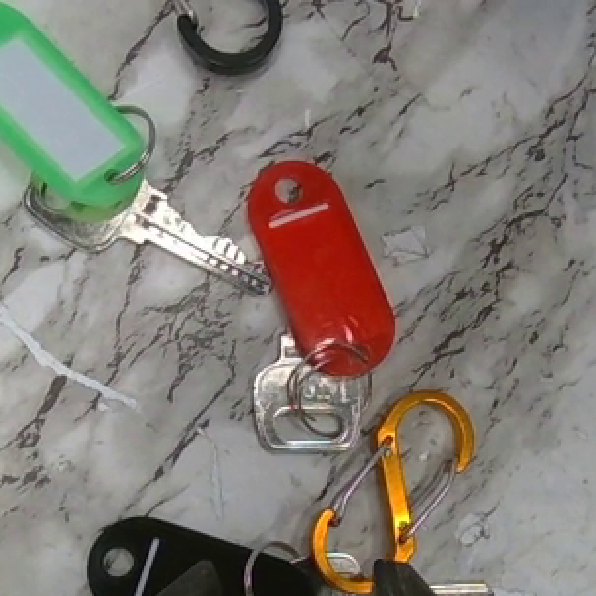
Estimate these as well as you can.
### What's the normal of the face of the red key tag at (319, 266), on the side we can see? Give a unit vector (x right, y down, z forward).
[0.14, -0.28, -0.95]

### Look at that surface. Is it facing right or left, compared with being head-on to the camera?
Right.

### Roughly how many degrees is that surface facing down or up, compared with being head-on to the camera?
19° up.

